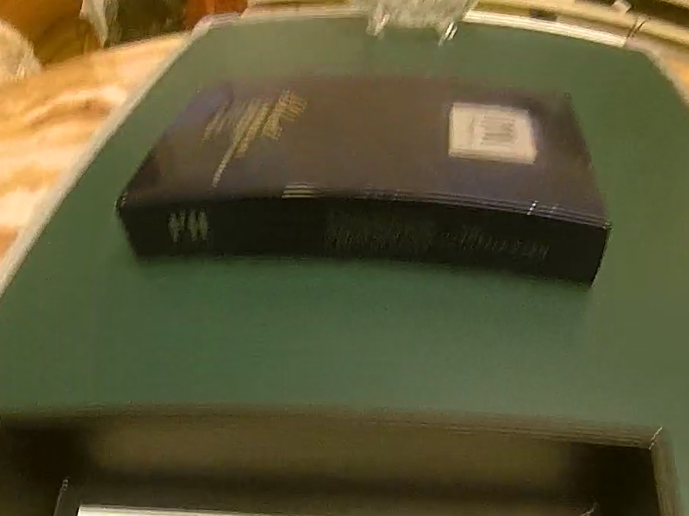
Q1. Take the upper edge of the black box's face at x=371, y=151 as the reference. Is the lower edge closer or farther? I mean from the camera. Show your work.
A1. Normal (right, down, forward): [-0.07, -0.75, -0.66]
Result: Closer.

